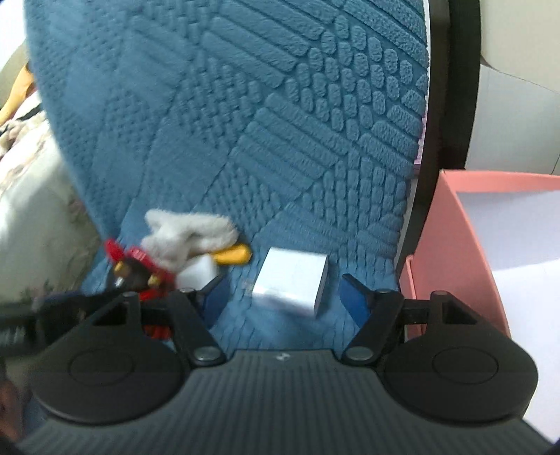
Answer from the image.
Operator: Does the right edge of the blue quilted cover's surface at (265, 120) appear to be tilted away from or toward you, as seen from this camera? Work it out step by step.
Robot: Normal (right, down, forward): x=-0.24, y=0.68, z=-0.69
Result: Toward me.
